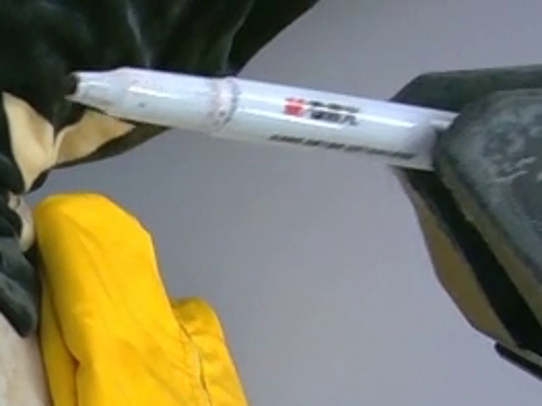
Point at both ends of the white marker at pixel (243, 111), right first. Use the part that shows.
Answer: (444, 139) and (67, 86)
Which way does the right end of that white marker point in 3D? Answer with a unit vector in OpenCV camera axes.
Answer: (0.80, 0.17, 0.58)
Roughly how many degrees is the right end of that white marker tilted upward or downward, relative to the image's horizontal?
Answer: Down by 8°.
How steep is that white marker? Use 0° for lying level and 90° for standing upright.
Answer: 33°.
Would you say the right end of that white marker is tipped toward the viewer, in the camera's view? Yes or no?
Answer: No.
